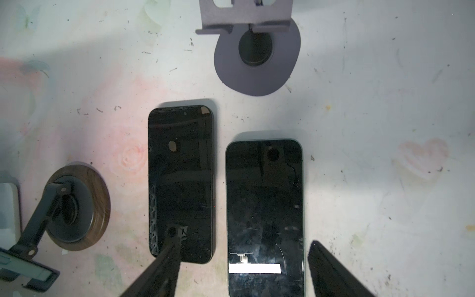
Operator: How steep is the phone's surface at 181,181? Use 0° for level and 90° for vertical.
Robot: 2°.
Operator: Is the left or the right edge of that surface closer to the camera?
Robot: Right.
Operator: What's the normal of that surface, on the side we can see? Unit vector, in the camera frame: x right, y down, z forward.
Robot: (-0.18, -0.02, -0.98)
